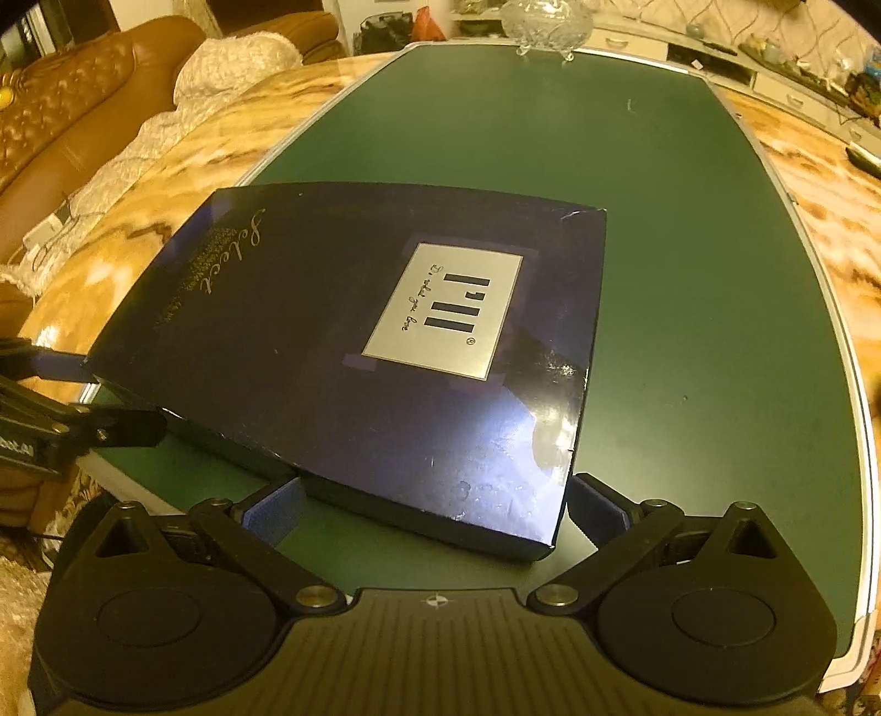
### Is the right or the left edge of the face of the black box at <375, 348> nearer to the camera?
the right edge

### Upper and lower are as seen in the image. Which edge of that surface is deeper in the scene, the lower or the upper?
the upper edge

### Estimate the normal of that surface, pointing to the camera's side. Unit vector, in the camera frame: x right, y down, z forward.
(-0.13, -0.50, -0.85)

